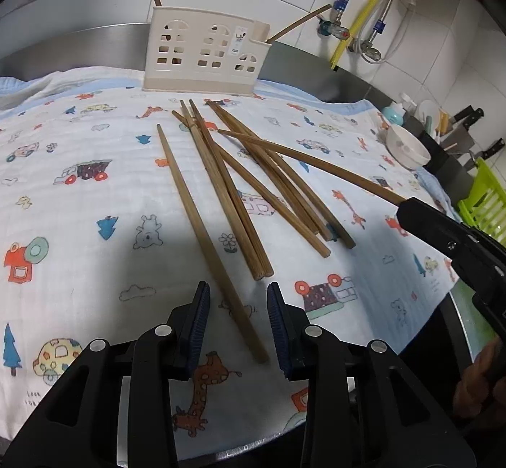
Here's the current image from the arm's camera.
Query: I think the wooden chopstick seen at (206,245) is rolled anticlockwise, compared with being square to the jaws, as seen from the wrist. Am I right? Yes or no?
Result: yes
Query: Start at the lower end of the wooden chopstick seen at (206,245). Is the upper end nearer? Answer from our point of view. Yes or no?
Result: no
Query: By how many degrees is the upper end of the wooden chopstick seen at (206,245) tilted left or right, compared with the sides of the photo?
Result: left by 24 deg
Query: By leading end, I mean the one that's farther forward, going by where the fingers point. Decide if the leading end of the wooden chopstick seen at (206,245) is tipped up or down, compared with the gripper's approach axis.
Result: up
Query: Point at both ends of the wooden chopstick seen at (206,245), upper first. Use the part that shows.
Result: (157,124) and (263,362)
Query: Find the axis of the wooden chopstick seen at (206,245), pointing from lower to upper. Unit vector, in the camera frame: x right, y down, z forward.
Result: (-0.46, -0.80, 0.39)
